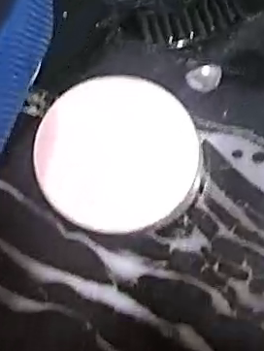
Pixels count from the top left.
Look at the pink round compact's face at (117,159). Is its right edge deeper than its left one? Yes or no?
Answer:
no
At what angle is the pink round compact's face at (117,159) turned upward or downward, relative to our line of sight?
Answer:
upward by 14°
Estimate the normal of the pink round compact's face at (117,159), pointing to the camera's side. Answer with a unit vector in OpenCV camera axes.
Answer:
x=-0.21, y=-0.20, z=-0.96
